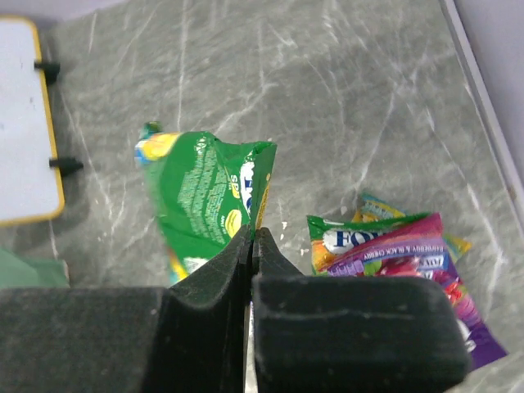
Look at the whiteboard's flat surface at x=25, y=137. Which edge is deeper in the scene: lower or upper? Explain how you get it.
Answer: Normal (right, down, forward): (0.39, -0.24, -0.89)
Result: the upper edge
